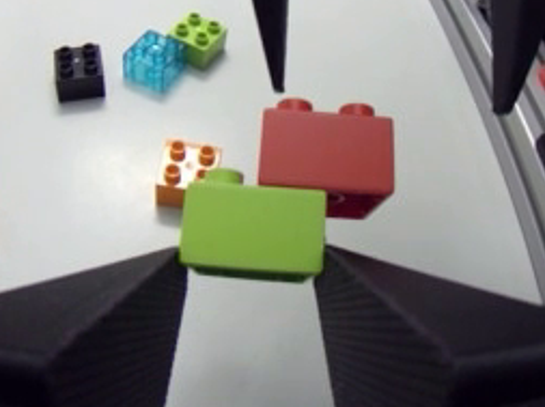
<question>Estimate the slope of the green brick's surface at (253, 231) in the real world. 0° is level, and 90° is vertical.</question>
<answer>23°</answer>
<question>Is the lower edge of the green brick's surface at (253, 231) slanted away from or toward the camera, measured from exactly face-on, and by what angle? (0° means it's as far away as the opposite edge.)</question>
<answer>toward the camera by 8°</answer>
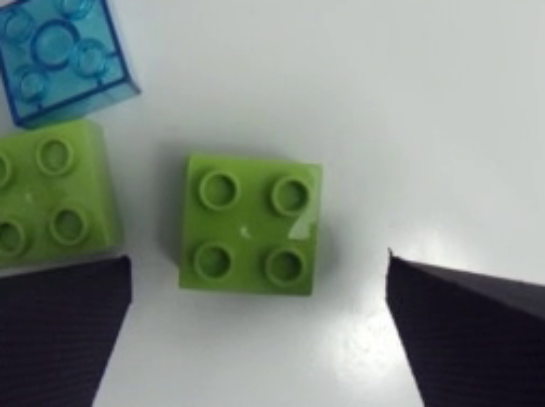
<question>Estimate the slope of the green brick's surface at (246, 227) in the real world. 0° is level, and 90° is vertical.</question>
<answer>3°</answer>
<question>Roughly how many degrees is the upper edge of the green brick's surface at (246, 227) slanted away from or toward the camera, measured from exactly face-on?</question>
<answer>toward the camera by 6°</answer>
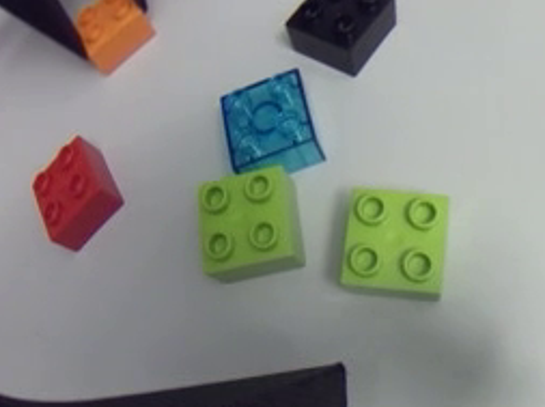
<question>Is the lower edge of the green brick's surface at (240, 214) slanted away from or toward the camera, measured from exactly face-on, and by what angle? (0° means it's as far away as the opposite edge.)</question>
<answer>toward the camera by 18°</answer>
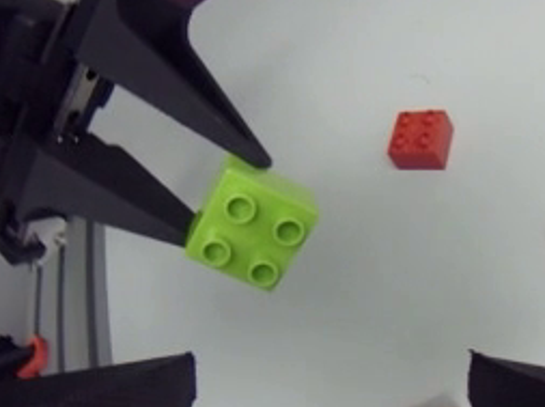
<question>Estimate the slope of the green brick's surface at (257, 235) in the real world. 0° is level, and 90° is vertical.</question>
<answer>65°</answer>
